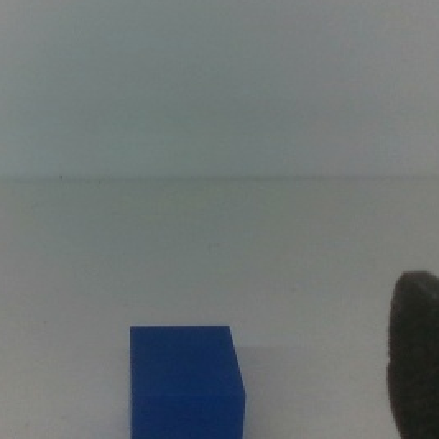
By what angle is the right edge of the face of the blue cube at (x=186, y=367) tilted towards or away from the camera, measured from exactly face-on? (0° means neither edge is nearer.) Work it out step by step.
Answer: Normal (right, down, forward): x=0.05, y=-0.87, z=-0.50
Result: 3 deg away
